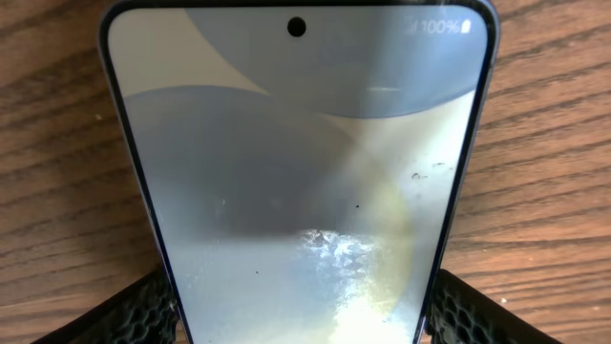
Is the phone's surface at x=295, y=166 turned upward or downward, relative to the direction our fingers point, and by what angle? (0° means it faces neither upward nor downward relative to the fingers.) 0 deg
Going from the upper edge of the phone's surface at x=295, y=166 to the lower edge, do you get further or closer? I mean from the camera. further
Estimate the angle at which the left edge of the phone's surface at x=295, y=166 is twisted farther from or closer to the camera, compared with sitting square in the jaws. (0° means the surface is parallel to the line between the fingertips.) 1 deg closer to the camera
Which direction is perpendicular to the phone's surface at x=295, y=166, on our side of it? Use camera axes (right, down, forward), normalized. [0.02, 0.44, -0.90]
